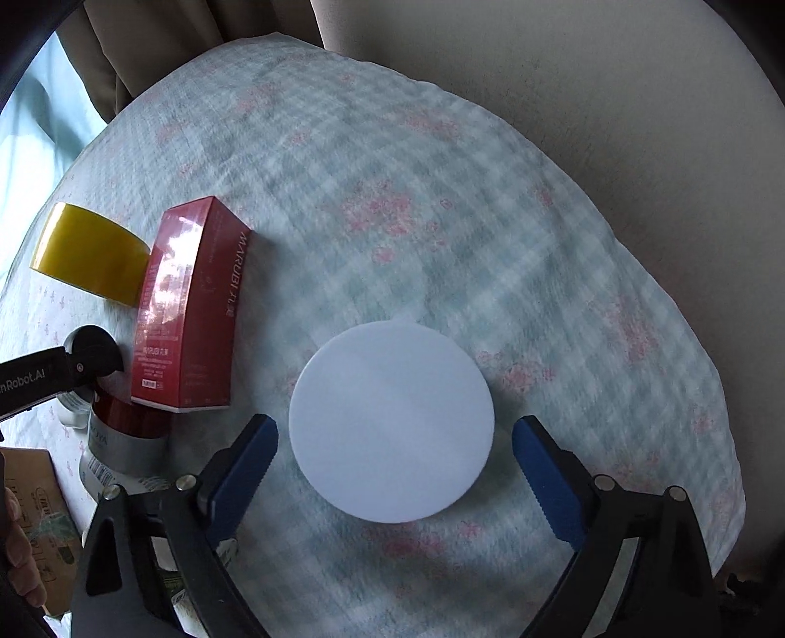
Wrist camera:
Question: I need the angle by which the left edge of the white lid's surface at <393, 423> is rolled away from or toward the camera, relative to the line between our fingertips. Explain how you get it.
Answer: Normal (right, down, forward): [-0.04, -0.25, -0.97]
Line between the fingertips: [1.00, 0.00, 0.00]
Result: away by 2 deg

